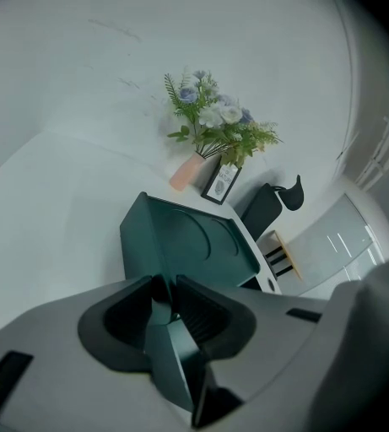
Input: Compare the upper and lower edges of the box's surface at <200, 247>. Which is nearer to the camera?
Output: Lower.
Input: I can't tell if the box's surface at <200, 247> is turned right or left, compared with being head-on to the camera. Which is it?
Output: Right.
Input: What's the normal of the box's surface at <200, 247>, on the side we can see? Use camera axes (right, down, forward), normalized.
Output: [0.67, -0.59, -0.45]
